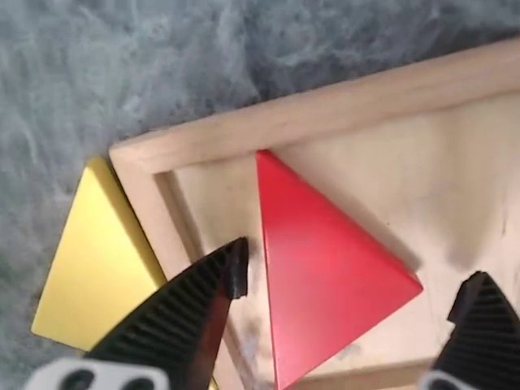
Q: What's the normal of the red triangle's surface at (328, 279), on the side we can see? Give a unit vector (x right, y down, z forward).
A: (-0.04, 0.45, -0.89)
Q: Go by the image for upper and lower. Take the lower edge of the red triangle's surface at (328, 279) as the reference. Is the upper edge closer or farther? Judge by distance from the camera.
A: closer
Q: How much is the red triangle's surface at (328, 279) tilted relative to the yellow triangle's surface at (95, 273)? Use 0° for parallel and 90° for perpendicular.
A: 1°
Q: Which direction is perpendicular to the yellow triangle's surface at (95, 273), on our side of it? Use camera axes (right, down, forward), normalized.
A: (-0.03, 0.47, -0.88)
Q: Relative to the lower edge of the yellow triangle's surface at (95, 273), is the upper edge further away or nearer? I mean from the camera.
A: nearer
